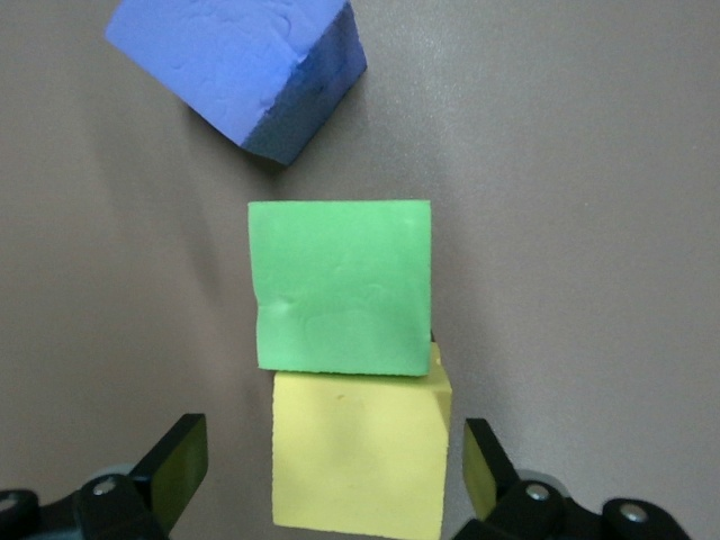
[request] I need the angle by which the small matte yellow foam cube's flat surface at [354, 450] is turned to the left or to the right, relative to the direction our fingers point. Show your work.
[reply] Normal (right, down, forward): [-0.09, 0.13, -0.99]
Fingers: [0.01, -0.08, 1.00]
Result: left by 4°
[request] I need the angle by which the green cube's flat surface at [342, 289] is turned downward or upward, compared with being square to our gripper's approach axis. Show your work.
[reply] Normal (right, down, forward): [-0.09, 0.17, -0.98]
Fingers: [0.01, -0.08, 1.00]
Result: down by 5°
